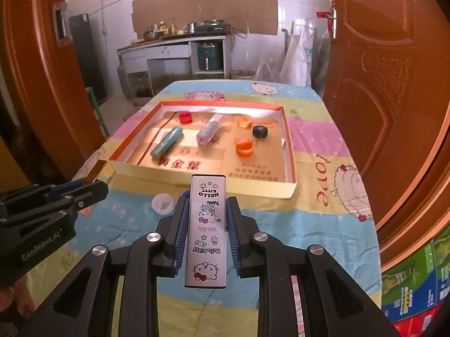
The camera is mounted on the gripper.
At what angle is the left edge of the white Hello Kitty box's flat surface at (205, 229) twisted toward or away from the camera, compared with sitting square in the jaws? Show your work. Normal (right, down, forward): x=0.08, y=-0.56, z=-0.83
Line between the fingertips: x=1.00, y=0.00, z=0.09
Result: 0°
